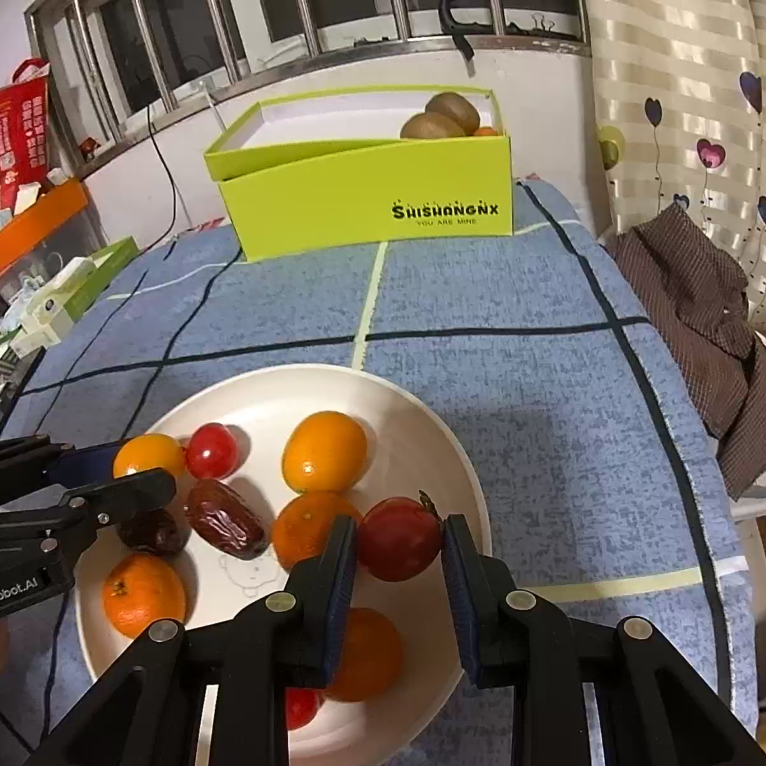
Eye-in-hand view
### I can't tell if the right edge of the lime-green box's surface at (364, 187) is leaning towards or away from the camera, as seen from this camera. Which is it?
towards the camera

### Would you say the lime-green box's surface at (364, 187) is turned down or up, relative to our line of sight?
down

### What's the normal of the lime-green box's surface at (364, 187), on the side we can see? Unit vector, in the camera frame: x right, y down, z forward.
(-0.15, 0.72, -0.68)

